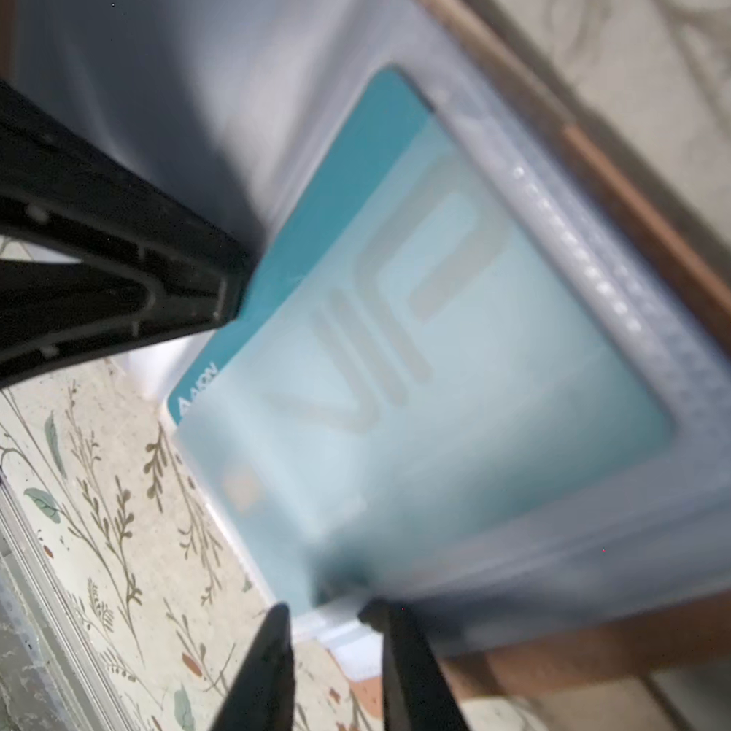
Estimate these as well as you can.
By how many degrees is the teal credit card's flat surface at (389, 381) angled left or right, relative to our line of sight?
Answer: 32 degrees left.
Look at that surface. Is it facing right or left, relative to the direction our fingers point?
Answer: Left.
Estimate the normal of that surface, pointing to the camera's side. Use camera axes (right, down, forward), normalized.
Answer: [-0.54, 0.32, -0.78]
